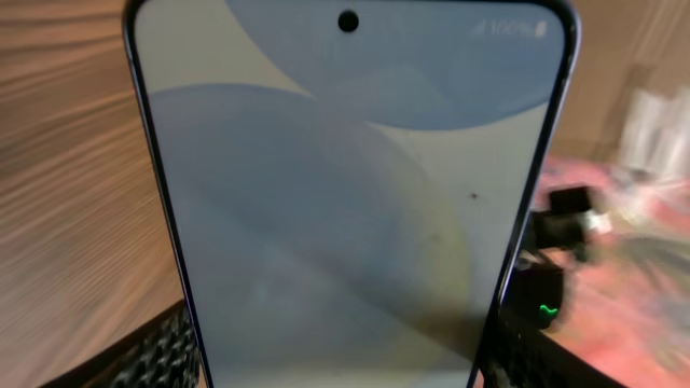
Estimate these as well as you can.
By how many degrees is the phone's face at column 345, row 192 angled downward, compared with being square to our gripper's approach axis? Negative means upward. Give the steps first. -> Normal (right, down, forward): x=-0.02, y=0.42, z=-0.91
Fingers: x=0.01, y=-0.44, z=0.90
Result: -1
